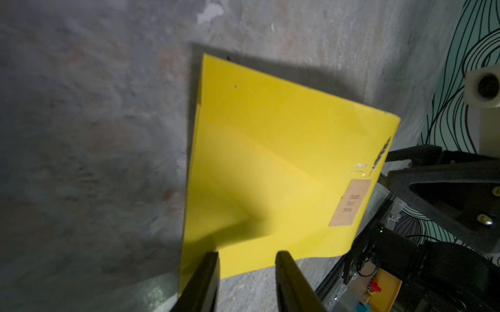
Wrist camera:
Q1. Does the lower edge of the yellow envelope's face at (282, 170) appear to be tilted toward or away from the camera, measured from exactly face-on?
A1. Away

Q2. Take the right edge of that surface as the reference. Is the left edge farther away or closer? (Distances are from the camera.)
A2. Closer

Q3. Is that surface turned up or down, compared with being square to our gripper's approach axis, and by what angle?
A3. 4° up

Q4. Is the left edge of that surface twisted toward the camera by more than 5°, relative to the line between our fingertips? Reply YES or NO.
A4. YES

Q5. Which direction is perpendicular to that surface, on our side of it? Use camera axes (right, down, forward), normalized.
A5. [0.43, 0.34, -0.84]

